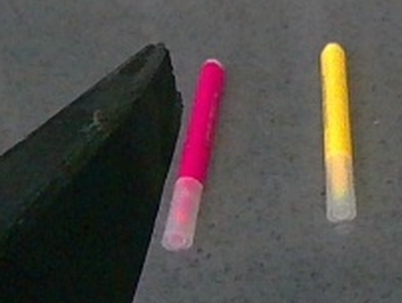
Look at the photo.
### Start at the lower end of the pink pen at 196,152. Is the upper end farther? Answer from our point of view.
Yep.

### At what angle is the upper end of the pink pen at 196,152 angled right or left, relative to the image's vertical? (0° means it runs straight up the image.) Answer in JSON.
{"direction": "right", "degrees": 12}

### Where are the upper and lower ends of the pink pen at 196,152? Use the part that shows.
215,60 and 176,250

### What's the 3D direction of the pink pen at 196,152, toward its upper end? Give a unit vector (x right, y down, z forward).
(0.13, -0.76, 0.64)

